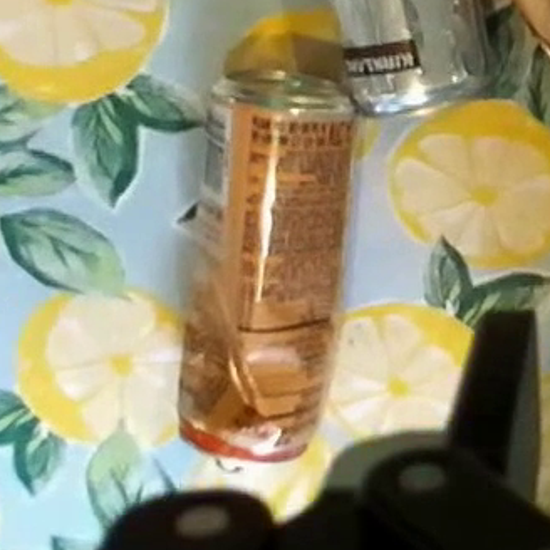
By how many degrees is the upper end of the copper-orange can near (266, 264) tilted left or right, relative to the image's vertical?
Right by 6°.
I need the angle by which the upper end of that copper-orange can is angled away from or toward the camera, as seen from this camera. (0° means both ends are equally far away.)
Toward the camera by 23°.
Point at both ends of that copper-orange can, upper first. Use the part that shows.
(286, 72) and (245, 461)
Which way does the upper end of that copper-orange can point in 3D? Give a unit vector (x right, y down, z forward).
(0.09, -0.91, -0.40)
